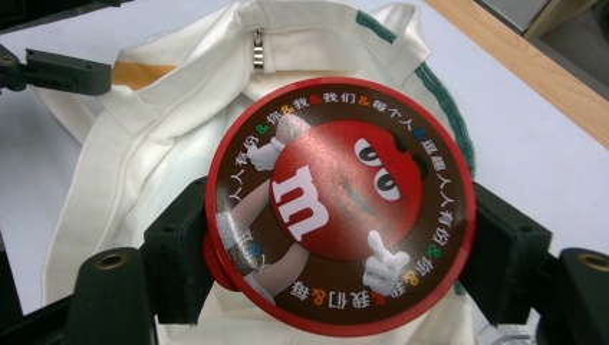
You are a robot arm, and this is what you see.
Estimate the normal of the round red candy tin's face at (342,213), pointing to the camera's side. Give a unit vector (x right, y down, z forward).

x=0.00, y=-0.27, z=-0.96

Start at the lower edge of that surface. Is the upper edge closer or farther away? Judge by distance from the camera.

farther away

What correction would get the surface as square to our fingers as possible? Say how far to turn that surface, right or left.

0 degrees

